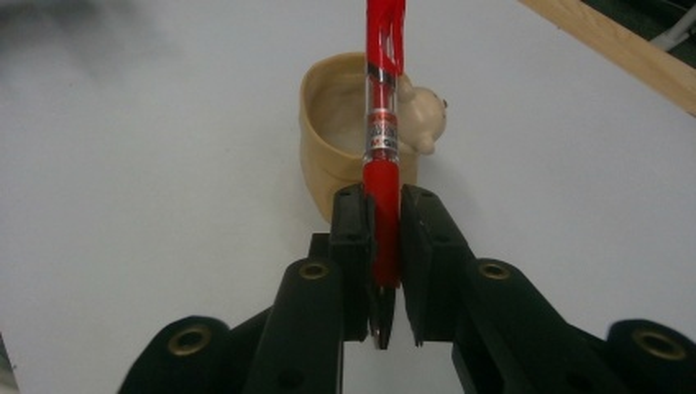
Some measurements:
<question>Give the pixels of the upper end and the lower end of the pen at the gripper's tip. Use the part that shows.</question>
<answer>381,0 and 385,347</answer>
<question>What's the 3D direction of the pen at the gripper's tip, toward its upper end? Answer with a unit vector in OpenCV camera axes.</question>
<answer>x=0.01, y=-0.98, z=0.19</answer>
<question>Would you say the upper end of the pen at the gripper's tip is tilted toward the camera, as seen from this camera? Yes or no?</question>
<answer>no</answer>
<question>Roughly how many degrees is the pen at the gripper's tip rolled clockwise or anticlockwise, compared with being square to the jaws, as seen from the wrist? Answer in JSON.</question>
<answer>{"direction": "none", "degrees": 0}</answer>
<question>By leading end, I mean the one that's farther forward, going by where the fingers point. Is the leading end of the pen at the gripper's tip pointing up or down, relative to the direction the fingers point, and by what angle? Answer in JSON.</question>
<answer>{"direction": "up", "degrees": 62}</answer>
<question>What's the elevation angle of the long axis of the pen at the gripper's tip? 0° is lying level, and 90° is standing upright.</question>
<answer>17 degrees</answer>
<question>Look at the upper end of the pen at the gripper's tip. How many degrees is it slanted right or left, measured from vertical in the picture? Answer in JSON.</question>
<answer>{"direction": "left", "degrees": 1}</answer>
